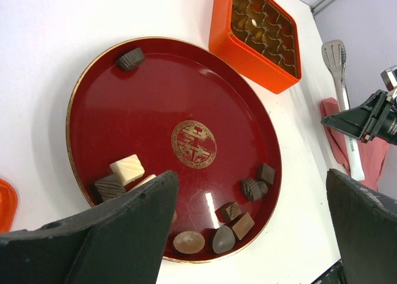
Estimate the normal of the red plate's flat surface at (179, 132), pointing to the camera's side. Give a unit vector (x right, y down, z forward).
(0.51, -0.33, -0.79)
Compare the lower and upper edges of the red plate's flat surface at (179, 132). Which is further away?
The upper edge
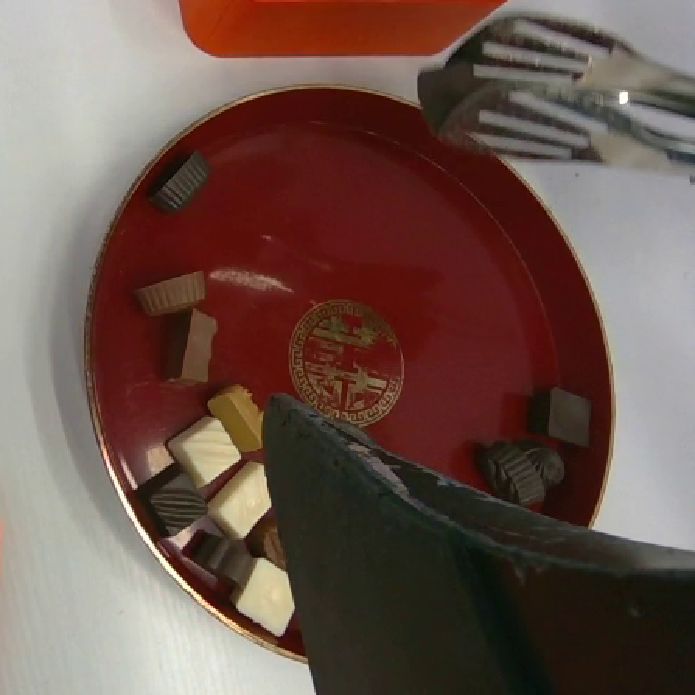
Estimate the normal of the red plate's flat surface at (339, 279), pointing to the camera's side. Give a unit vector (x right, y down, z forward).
(0.57, -0.16, -0.81)
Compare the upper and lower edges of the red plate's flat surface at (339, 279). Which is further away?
The upper edge
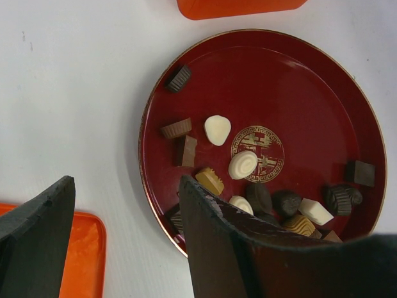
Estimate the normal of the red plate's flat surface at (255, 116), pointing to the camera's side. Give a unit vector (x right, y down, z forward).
(0.36, -0.14, -0.92)
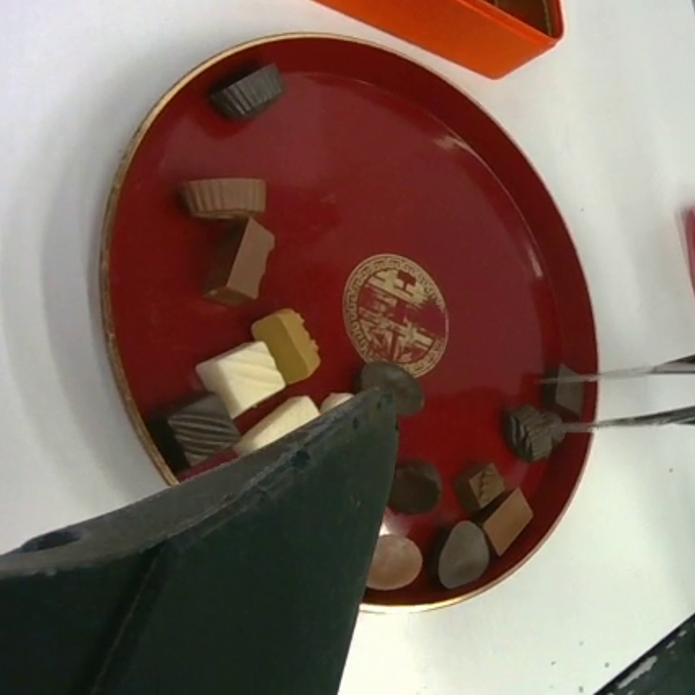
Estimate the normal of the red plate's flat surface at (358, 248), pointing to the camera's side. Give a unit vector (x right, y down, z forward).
(0.57, -0.20, -0.79)
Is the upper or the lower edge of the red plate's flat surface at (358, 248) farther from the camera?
The upper edge
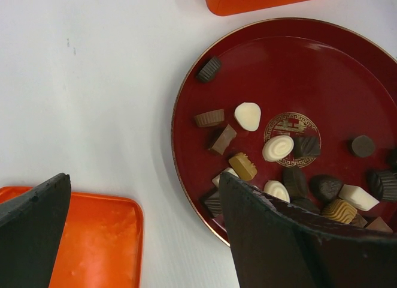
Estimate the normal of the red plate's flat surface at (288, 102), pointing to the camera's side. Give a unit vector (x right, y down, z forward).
(0.18, -0.20, -0.96)
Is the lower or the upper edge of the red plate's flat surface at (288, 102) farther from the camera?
The upper edge
